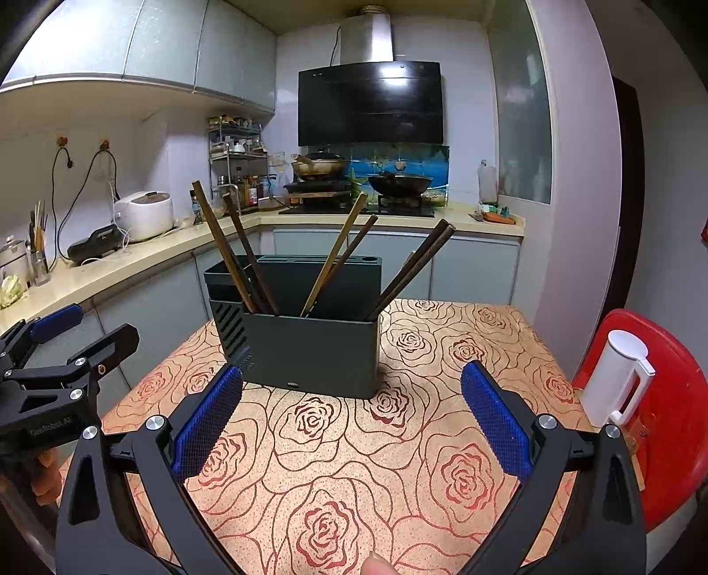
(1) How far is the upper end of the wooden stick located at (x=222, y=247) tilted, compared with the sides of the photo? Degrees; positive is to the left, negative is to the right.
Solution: 24
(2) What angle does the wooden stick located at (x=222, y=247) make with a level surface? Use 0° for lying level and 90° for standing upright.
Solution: 70°
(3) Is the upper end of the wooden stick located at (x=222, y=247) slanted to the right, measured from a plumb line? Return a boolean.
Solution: False
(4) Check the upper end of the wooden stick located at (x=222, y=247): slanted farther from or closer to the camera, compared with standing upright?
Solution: Closer
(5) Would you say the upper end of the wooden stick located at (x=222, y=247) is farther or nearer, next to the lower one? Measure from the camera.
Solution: Nearer
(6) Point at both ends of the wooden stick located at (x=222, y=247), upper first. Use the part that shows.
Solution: (x=196, y=180) and (x=254, y=312)
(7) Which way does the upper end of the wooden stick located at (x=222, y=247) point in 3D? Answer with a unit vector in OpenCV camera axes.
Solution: x=-0.13, y=-0.75, z=-0.65
